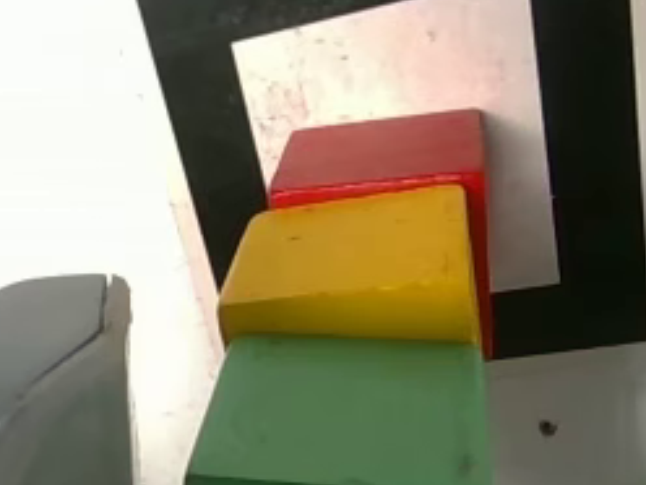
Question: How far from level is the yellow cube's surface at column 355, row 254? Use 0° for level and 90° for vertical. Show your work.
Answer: Normal (right, down, forward): (-0.14, -0.89, -0.44)
Up: (-0.08, 0.40, -0.91)
Result: 87 deg

